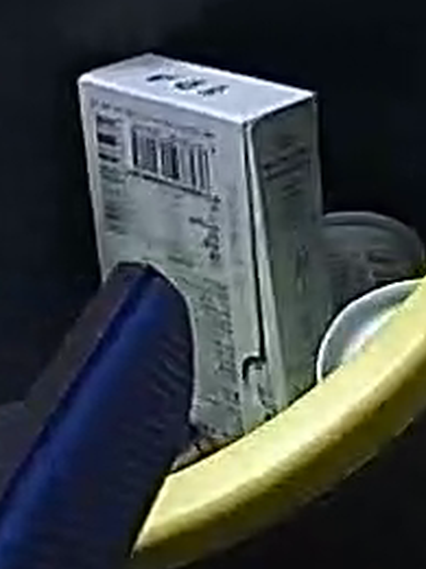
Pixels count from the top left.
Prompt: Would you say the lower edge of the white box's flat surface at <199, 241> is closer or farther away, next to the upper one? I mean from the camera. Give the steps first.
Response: Normal (right, down, forward): [-0.67, 0.37, -0.64]
Result: Farther away.

